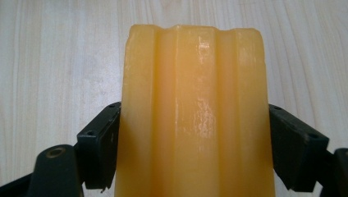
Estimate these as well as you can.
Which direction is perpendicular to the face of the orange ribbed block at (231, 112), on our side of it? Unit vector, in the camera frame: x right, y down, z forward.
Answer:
[-0.02, -0.18, -0.98]
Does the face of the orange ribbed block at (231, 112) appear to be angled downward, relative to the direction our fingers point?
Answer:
no
